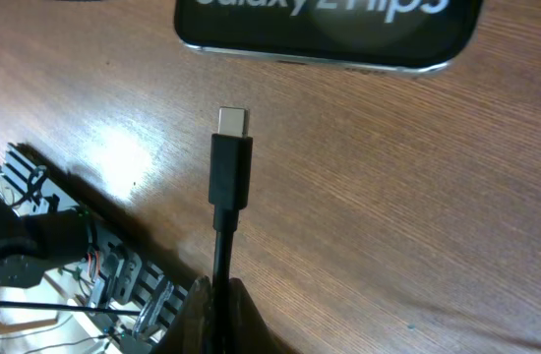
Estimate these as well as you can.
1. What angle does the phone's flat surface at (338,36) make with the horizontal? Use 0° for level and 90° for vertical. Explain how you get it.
Normal (right, down, forward): x=-0.25, y=0.07, z=-0.97
Up: x=-0.36, y=0.05, z=-0.93
Result: 6°.
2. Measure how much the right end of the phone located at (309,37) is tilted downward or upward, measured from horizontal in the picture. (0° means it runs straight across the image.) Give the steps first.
Ends: right (468,48); left (174,28)
Result: Down by 4°.
